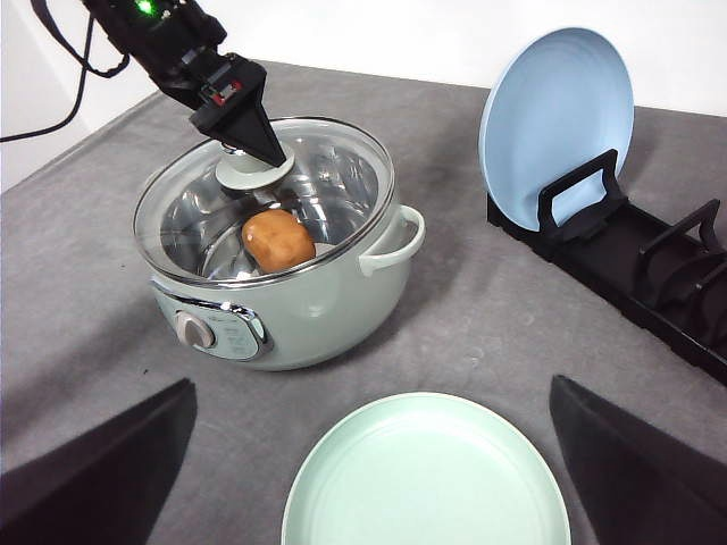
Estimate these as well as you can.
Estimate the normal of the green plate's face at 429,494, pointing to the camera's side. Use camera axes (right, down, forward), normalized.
(-0.15, -0.67, -0.72)
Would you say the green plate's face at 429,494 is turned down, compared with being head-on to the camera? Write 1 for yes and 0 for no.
0
